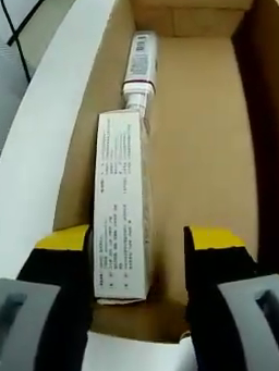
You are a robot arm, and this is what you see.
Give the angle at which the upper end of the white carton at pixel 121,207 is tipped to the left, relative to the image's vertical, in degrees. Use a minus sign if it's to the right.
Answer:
0
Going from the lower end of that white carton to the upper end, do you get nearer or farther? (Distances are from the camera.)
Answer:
farther
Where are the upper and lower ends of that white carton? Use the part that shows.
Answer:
123,110 and 122,303
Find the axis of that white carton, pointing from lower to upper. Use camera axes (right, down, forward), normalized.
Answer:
x=-0.02, y=-0.96, z=0.27
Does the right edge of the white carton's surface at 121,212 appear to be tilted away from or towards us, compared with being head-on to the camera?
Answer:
towards
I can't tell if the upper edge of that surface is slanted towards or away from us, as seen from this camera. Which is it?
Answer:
away
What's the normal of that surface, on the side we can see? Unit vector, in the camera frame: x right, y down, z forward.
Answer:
x=-0.09, y=-0.27, z=-0.96
